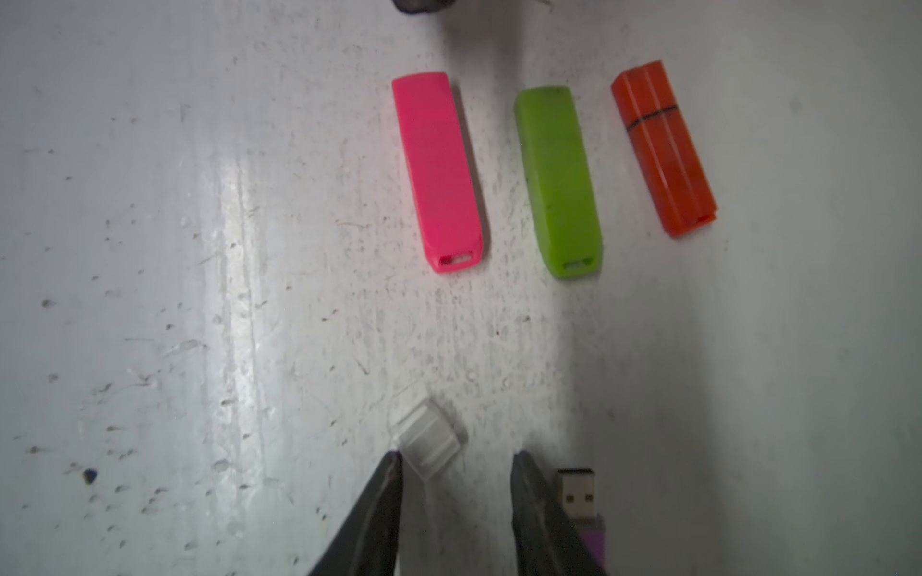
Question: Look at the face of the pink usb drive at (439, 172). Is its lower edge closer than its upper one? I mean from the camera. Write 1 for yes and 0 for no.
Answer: 1

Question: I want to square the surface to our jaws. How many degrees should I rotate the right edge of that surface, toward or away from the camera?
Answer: turn it 9 degrees toward the camera

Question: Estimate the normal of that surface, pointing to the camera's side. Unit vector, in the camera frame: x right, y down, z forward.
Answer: (0.16, -0.09, -0.98)

